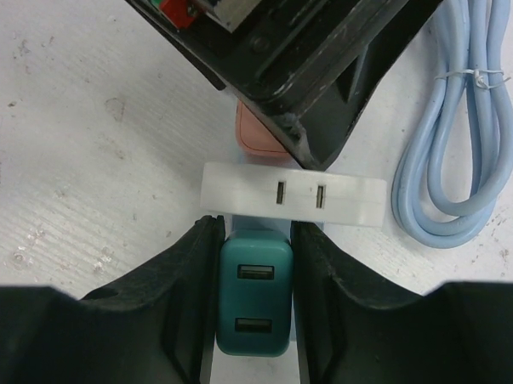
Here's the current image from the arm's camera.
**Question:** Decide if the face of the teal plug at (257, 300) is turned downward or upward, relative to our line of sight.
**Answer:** down

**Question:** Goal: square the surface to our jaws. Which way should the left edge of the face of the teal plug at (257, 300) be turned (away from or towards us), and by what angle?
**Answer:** 0 degrees

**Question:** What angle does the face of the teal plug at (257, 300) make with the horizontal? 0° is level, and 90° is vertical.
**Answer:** 16 degrees

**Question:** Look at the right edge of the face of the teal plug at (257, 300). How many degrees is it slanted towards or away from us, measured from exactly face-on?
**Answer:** towards by 1 degree

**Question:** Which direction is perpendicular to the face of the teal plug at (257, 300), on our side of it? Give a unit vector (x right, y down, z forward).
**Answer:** (-0.01, 0.17, -0.99)

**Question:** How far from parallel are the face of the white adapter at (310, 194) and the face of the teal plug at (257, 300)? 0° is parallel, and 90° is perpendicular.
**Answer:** 3 degrees

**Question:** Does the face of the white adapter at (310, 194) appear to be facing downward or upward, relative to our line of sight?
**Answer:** down

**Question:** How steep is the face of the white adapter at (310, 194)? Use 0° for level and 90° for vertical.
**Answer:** 13 degrees

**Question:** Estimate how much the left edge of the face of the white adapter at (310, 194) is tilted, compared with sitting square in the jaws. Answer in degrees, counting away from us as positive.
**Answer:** -2

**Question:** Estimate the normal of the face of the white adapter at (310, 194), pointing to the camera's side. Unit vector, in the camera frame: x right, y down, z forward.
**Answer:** (0.02, 0.13, -0.99)

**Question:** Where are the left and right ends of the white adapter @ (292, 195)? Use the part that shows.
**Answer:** (201, 183) and (386, 208)

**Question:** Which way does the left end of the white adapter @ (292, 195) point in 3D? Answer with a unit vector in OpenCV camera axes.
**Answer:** (-0.99, -0.13, -0.01)

